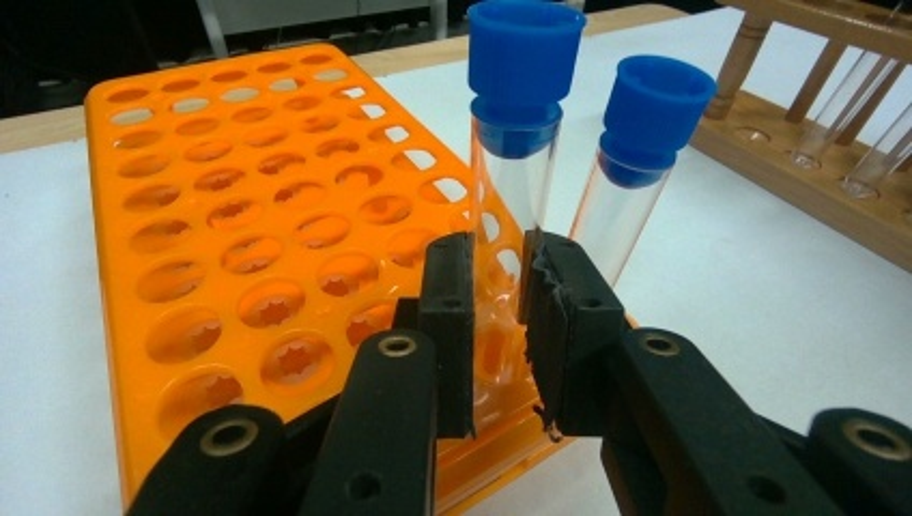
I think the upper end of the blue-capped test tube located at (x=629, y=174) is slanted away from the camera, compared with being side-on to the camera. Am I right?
no
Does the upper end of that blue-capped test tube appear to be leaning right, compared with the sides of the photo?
yes
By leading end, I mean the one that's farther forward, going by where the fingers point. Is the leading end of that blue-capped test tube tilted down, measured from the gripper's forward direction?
yes
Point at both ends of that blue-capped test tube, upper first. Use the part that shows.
(x=674, y=59) and (x=589, y=276)
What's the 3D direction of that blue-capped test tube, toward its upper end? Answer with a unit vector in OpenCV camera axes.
x=0.03, y=-0.66, z=-0.75
